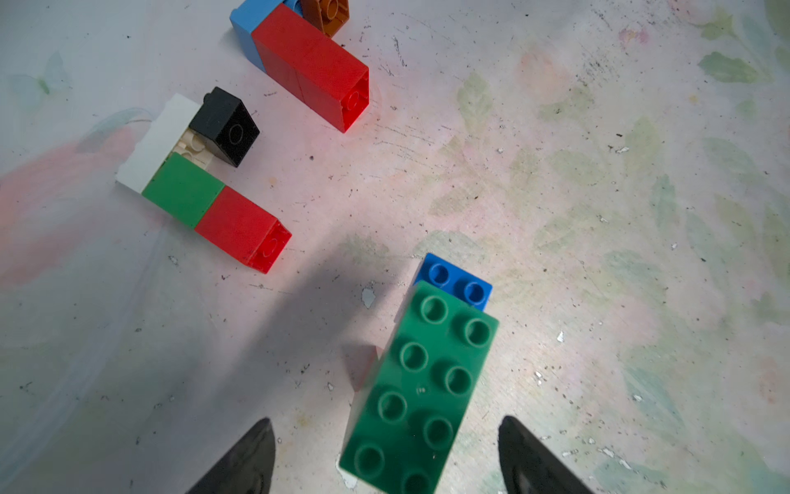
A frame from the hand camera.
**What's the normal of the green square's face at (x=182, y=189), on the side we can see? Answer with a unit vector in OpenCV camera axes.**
x=0.07, y=-0.20, z=-0.98

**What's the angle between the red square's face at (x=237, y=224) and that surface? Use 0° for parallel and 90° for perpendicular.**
1 degree

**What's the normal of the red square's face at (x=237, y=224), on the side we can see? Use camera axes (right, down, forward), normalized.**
x=0.08, y=-0.19, z=-0.98

